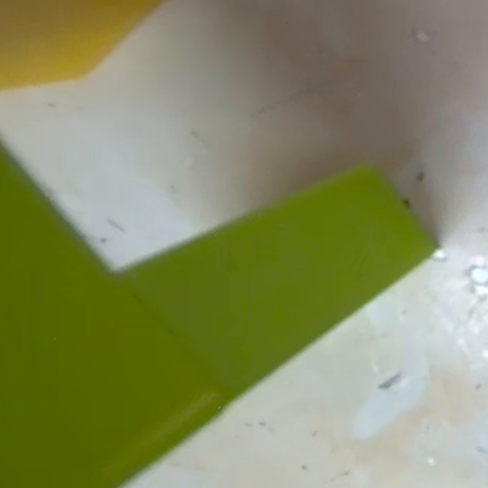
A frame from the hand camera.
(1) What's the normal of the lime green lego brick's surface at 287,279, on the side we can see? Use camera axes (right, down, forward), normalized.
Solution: (0.55, -0.43, -0.72)
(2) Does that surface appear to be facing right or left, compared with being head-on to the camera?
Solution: right
